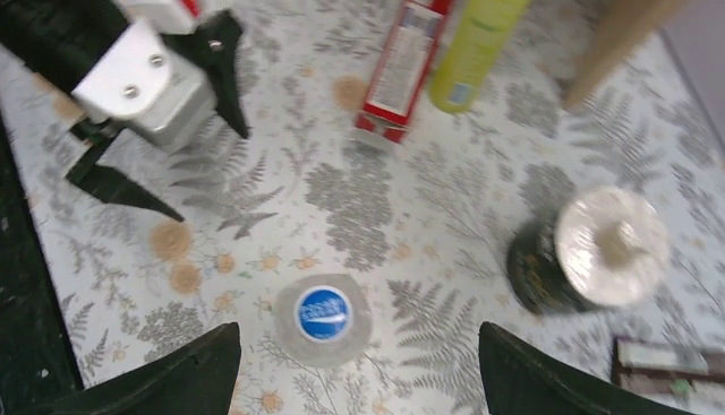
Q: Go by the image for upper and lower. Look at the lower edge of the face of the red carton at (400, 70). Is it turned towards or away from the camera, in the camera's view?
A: towards
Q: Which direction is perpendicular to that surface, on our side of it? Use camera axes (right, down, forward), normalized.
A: (0.07, -0.30, -0.95)
